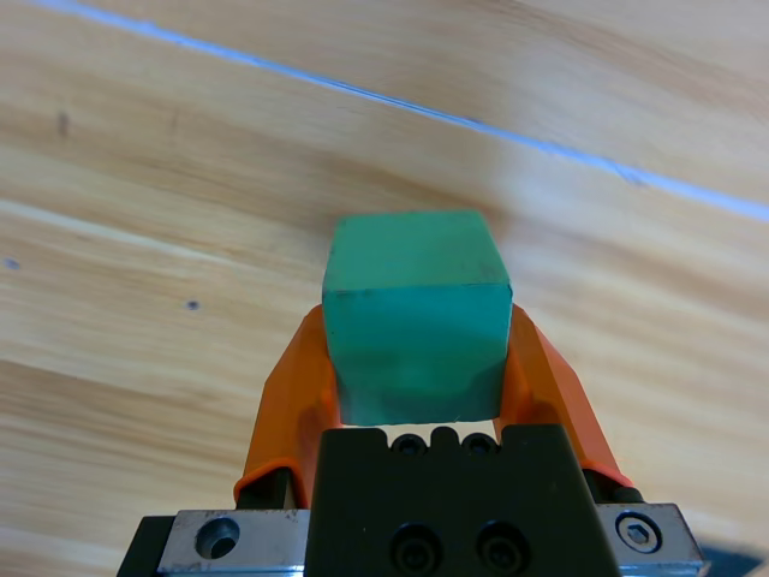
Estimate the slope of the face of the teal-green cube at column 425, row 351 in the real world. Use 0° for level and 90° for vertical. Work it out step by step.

Normal (right, down, forward): (0.00, 0.48, -0.87)
Up: (-0.07, 0.52, -0.85)
Result: 5 degrees

